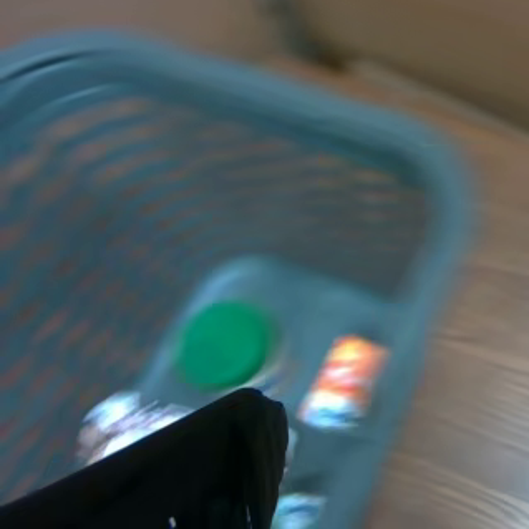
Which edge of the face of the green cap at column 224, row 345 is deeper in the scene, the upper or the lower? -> Upper
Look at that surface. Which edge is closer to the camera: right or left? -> Right
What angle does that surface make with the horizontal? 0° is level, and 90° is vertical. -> 1 degree
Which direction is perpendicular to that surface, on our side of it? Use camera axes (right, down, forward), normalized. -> [-0.31, -0.40, -0.86]
